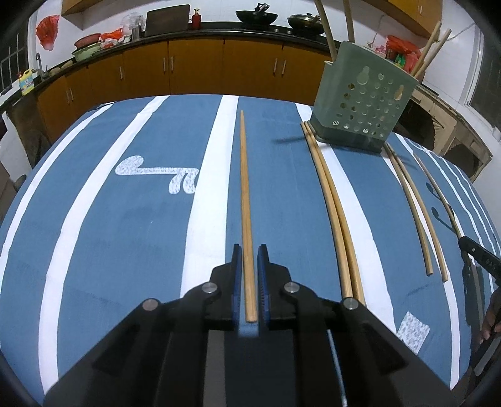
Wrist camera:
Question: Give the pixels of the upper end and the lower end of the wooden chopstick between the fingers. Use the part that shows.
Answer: (x=242, y=110) and (x=251, y=322)

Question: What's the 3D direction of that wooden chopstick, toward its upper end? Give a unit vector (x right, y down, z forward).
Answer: (-0.05, -0.77, 0.64)

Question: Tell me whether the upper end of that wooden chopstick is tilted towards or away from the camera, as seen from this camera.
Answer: Away

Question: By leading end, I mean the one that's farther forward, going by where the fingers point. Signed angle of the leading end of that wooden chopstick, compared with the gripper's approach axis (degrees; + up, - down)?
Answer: 35

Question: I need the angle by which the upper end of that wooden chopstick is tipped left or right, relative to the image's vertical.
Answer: 2° left

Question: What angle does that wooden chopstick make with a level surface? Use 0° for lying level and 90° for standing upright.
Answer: 2°

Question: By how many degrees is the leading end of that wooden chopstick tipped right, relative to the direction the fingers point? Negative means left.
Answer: -3

